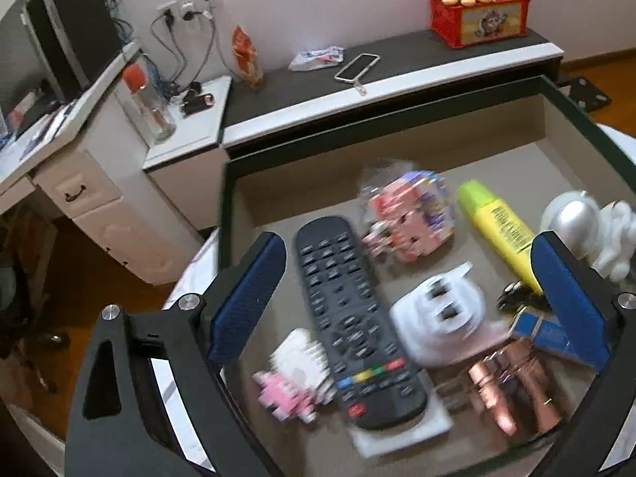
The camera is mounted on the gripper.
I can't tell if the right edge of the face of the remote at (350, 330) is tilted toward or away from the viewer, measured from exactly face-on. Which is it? toward the viewer
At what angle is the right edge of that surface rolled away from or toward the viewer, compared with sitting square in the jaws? 9° toward the viewer
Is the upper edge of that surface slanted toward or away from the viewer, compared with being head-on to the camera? away from the viewer
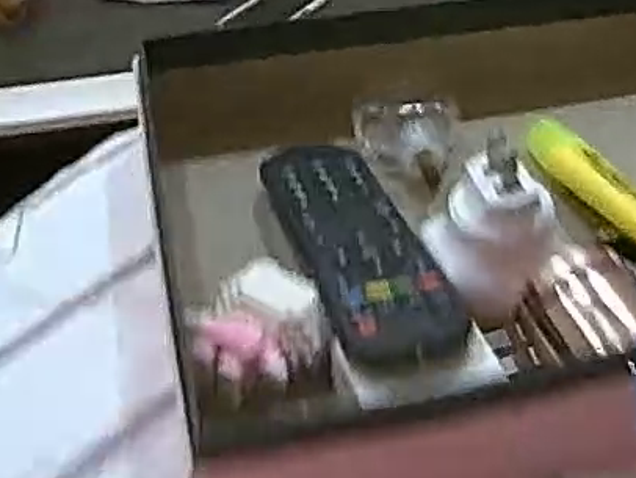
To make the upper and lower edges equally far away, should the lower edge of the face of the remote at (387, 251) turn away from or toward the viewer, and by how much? turn it 56° away from the viewer
